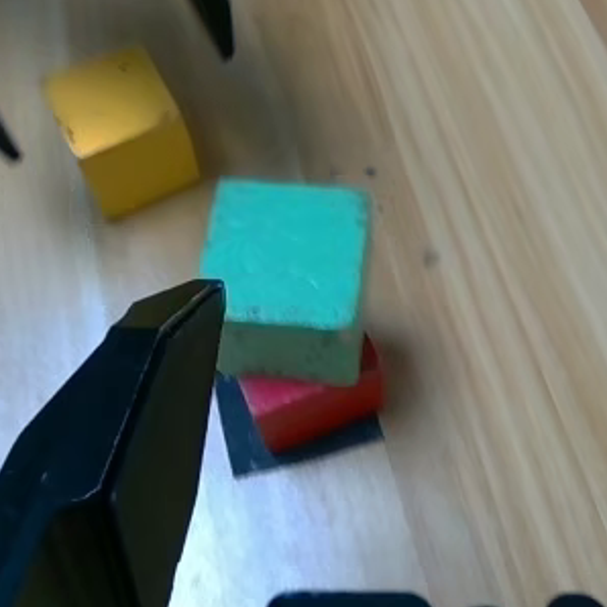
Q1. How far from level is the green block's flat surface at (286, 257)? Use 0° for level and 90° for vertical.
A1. 2°

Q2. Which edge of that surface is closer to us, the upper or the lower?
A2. lower

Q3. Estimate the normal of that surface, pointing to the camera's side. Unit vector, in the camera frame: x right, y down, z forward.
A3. x=-0.07, y=-0.42, z=-0.90

